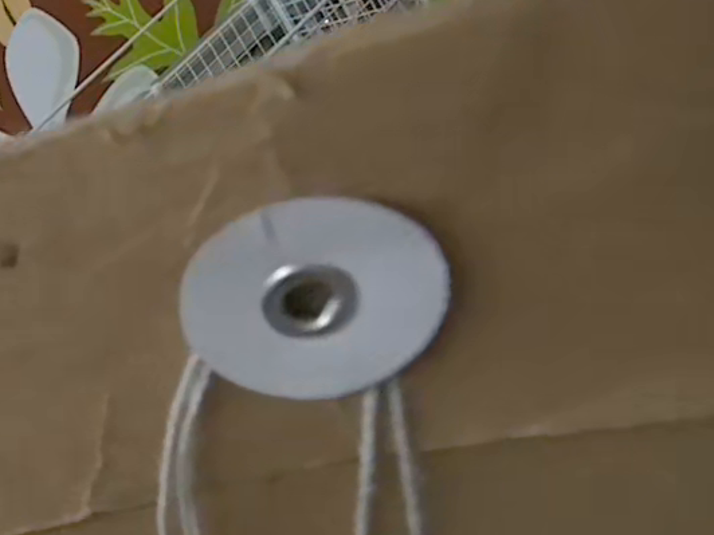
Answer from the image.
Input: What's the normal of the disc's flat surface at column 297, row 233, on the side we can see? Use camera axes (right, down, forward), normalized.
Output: x=0.15, y=0.60, z=-0.79
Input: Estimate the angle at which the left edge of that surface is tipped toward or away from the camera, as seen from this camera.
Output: Toward by 7 degrees.
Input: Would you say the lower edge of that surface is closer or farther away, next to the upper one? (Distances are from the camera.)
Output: Farther away.
